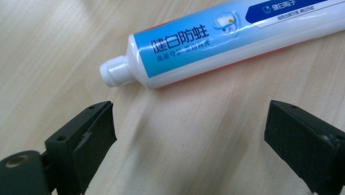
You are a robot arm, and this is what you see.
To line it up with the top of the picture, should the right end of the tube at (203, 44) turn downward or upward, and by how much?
turn it 16 deg downward
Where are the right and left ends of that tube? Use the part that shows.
(344, 5) and (100, 73)
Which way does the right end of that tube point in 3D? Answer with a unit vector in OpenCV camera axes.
[0.96, -0.28, 0.04]
